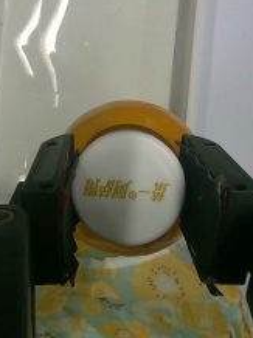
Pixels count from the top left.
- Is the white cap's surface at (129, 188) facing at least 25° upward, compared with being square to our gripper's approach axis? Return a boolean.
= False
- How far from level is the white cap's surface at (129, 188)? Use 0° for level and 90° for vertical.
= 6°
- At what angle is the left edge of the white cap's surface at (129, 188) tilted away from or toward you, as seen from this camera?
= Toward me by 2°
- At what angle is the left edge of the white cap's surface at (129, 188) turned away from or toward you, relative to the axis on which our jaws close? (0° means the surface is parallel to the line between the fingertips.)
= Away from me by 3°
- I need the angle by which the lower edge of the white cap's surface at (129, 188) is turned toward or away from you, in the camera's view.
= Away from me by 9°
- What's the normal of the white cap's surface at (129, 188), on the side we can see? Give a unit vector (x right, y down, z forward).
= x=0.03, y=0.09, z=-1.00
